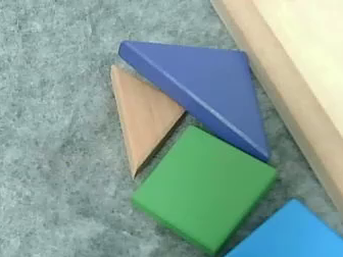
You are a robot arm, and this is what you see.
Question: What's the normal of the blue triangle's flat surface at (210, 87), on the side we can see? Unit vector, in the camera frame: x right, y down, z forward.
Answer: x=0.25, y=-0.55, z=-0.79

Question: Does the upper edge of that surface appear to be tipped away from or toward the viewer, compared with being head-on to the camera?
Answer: away from the viewer

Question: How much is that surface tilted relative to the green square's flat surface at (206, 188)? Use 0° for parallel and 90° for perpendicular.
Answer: 16°

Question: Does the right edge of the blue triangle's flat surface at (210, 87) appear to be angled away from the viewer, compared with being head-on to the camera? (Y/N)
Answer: Y

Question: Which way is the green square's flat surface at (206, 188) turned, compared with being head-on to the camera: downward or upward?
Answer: upward

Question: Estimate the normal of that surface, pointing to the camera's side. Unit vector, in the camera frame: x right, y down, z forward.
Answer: x=0.01, y=-0.47, z=-0.88

